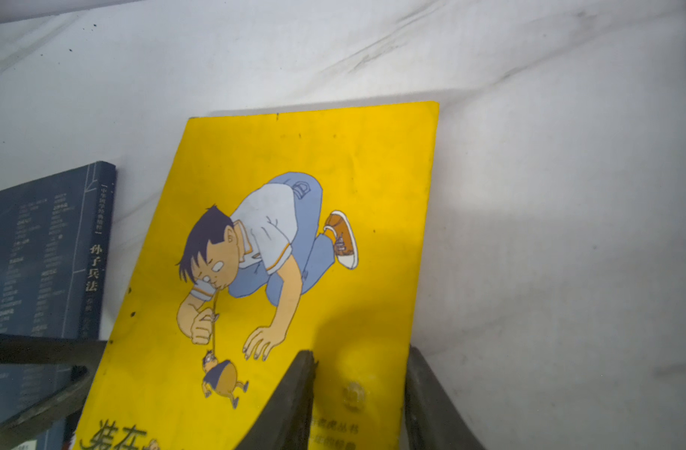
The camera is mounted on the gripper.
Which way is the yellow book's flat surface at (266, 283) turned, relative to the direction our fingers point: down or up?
up

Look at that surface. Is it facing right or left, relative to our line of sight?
left

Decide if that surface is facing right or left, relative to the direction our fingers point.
left

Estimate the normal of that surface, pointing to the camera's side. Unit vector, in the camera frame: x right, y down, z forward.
[-0.33, -0.23, -0.92]

